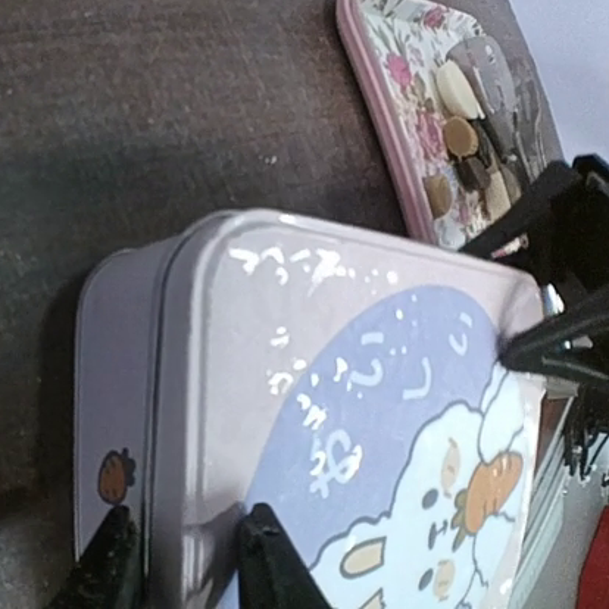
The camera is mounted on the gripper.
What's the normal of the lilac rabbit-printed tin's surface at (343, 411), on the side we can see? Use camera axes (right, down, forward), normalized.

(0.71, -0.03, -0.70)

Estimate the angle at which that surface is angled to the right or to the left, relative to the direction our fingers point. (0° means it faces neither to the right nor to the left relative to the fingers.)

36 deg right

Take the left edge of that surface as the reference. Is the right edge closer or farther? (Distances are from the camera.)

farther

